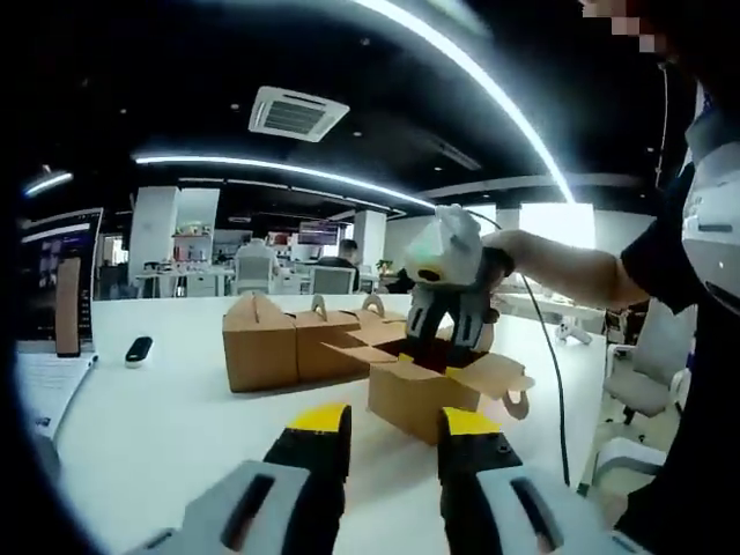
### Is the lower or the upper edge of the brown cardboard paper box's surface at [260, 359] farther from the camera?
lower

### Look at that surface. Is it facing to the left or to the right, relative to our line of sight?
right

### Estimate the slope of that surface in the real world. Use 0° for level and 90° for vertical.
89 degrees

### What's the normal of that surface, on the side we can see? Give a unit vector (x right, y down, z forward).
[0.56, 0.10, -0.83]

